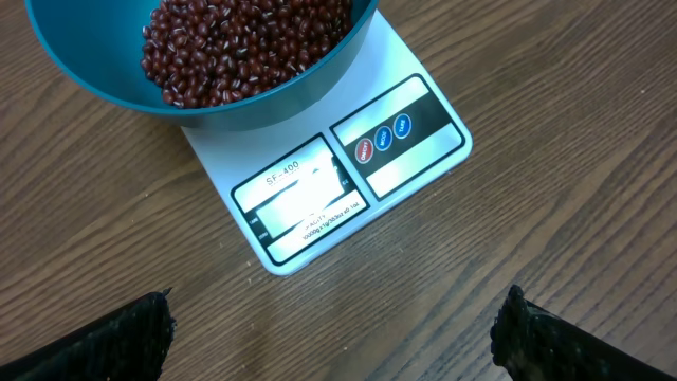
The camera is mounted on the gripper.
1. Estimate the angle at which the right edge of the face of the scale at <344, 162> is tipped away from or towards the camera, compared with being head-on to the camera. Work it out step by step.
Normal (right, down, forward): [-0.02, -0.13, -0.99]
Result: 0°.
